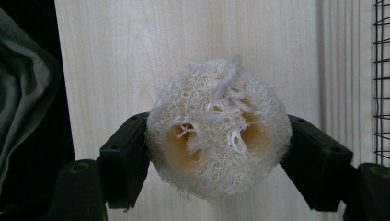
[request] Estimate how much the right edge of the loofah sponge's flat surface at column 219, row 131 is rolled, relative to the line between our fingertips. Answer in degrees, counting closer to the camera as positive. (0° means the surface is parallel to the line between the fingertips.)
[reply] 3
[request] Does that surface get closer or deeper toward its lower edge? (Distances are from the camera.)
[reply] Deeper.
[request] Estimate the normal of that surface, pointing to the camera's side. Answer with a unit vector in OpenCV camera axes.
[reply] [-0.05, 0.26, -0.96]
